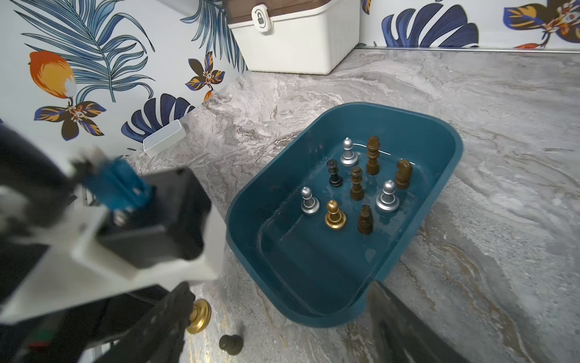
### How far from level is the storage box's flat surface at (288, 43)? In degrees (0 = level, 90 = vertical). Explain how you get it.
Normal (right, down, forward): [-0.52, 0.77, -0.37]
Up: [-0.24, -0.64, -0.73]
Result: 85°.

